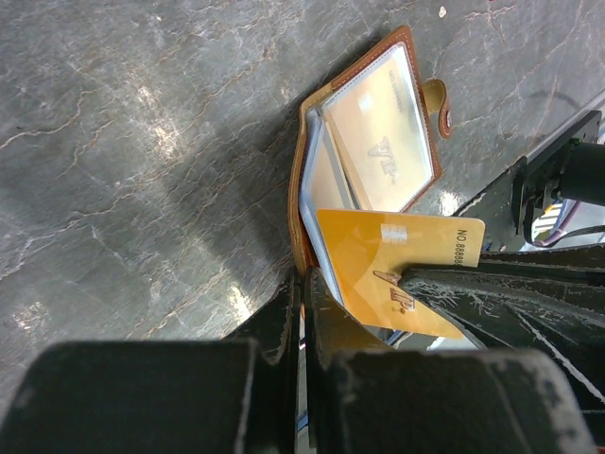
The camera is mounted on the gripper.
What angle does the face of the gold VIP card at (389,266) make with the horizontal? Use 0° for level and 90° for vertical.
59 degrees
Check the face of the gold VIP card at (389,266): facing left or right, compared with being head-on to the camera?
left
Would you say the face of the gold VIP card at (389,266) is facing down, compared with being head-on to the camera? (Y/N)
Y
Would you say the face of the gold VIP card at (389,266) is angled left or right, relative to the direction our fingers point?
left
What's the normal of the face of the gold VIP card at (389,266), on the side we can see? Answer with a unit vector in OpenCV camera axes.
[-0.32, 0.62, -0.72]
